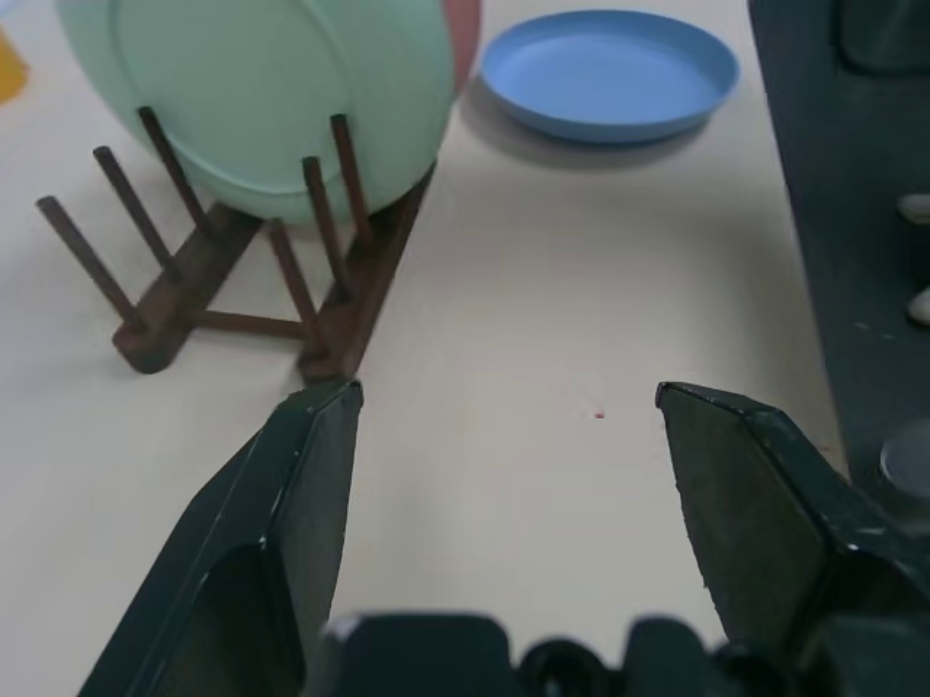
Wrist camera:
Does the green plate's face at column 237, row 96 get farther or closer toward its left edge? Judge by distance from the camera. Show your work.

Normal (right, down, forward): (-0.15, 0.75, -0.64)
Result: Farther.

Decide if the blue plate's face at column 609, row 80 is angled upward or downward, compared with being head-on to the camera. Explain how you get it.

Normal (right, down, forward): (-0.06, -0.59, -0.80)
Result: Up.

